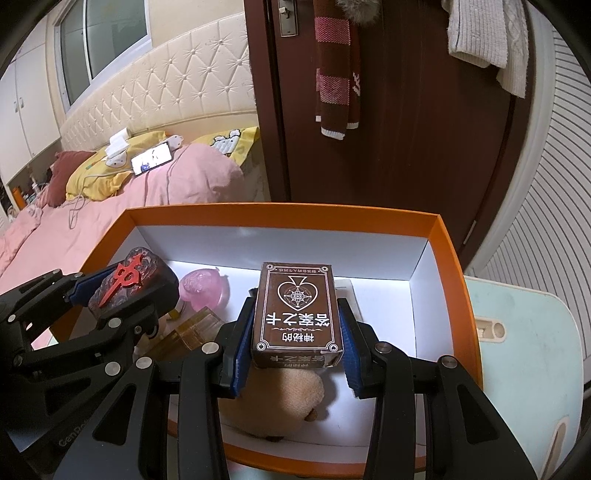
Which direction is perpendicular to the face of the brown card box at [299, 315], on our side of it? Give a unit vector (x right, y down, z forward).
(0.04, -0.77, -0.64)
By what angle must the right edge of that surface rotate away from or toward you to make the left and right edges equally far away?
Turn it toward me by 3°
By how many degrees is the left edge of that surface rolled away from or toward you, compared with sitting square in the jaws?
Toward me by 2°
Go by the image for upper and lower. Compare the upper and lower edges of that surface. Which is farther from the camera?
The upper edge
